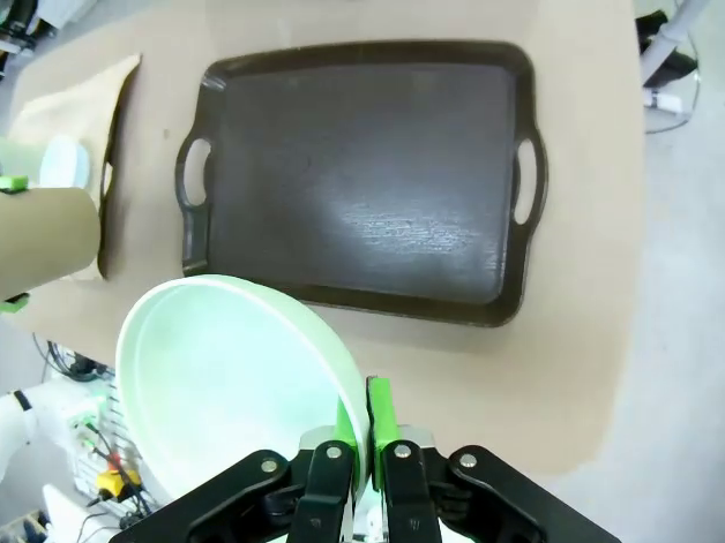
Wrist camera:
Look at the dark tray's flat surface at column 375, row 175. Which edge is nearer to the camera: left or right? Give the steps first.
Normal (right, down, forward): [-0.29, 0.05, -0.96]
Result: The right edge.
